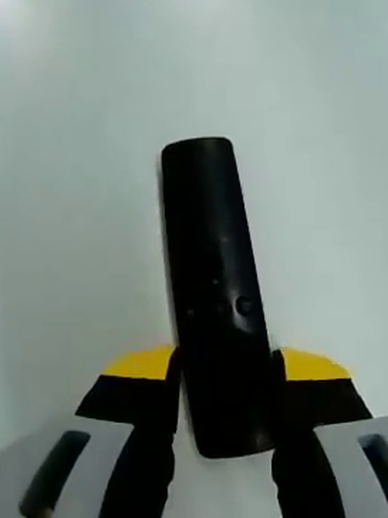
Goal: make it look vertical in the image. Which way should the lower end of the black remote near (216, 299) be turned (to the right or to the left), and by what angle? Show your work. Ends: lower (242, 455); upper (193, 139)
Result: turn it to the left by 9°
